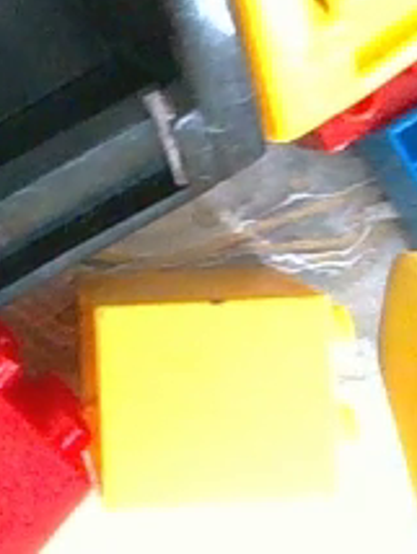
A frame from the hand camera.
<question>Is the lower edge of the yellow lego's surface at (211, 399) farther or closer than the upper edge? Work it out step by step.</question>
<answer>Normal (right, down, forward): [0.21, 0.15, -0.97]
Result: farther</answer>
